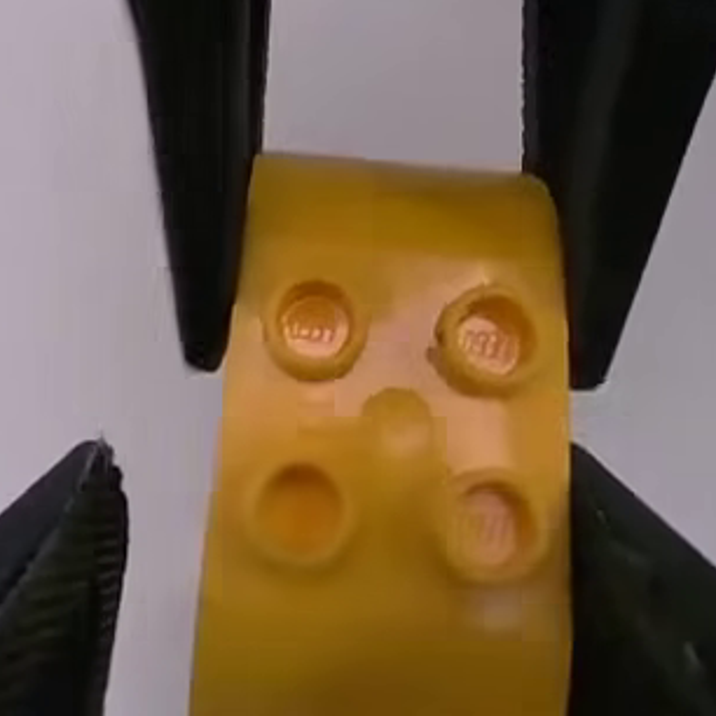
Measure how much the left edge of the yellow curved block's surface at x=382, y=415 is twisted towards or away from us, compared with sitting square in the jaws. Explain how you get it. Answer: Normal (right, down, forward): x=0.08, y=-0.20, z=-0.98
Line between the fingertips: x=1.00, y=-0.01, z=0.04
Result: towards by 3°
